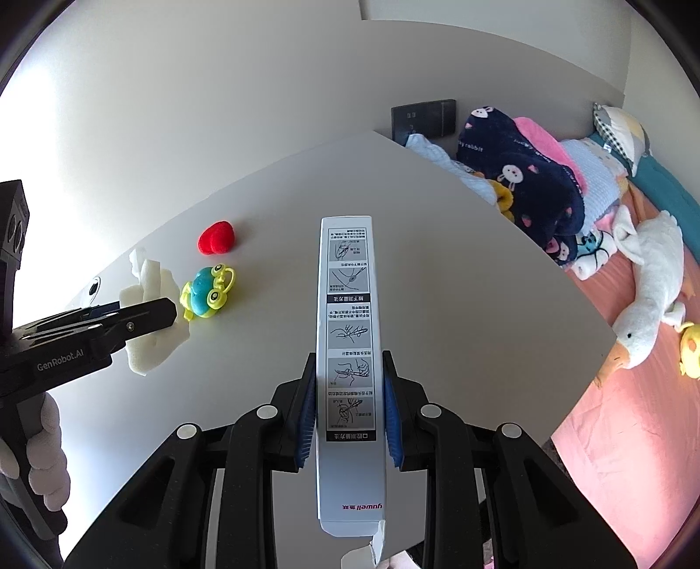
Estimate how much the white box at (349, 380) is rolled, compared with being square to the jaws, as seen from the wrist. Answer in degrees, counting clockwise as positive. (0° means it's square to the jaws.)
-2

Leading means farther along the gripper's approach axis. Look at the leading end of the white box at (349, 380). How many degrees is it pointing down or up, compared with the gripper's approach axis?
49 degrees up

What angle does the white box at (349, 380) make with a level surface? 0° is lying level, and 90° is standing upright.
6 degrees

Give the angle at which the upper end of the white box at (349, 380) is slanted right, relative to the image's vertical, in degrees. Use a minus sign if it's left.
-1

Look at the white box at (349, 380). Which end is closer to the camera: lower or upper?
lower

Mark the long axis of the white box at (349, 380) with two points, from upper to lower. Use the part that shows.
(346, 216) and (352, 540)

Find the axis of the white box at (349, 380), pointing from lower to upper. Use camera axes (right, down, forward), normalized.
(-0.02, -0.88, 0.47)

